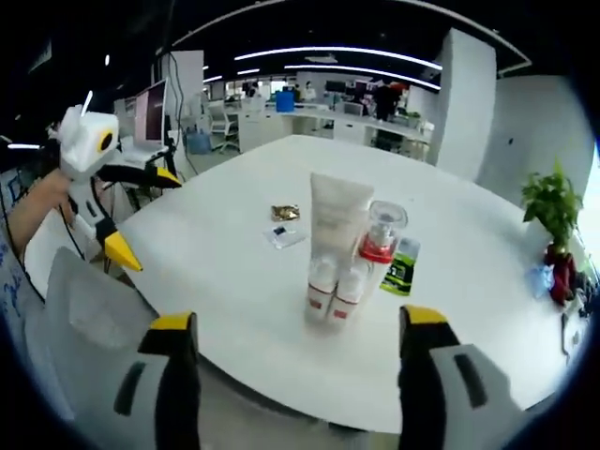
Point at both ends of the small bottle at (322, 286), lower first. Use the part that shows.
(316, 318) and (327, 253)
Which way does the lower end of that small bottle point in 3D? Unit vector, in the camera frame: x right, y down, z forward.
(-0.03, 0.86, 0.50)
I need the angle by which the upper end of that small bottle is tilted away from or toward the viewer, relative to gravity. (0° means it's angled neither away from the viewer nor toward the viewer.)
away by 7 degrees
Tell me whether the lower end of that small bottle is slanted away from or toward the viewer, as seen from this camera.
away
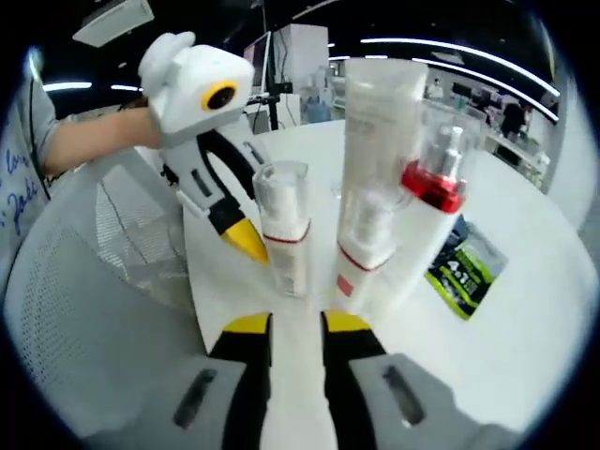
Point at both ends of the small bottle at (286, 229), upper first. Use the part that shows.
(278, 161) and (294, 297)
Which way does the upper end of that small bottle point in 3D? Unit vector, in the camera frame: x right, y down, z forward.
(-0.05, -0.81, -0.58)
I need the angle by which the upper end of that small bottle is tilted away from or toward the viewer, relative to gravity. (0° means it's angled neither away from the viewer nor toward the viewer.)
away by 6 degrees
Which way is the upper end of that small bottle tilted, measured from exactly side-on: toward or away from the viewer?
toward
